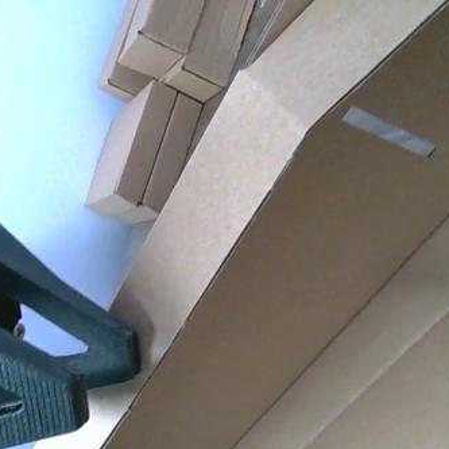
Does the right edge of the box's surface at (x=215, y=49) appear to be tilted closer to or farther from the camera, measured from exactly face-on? farther
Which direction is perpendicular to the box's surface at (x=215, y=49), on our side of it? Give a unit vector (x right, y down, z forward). x=0.36, y=-0.01, z=-0.93
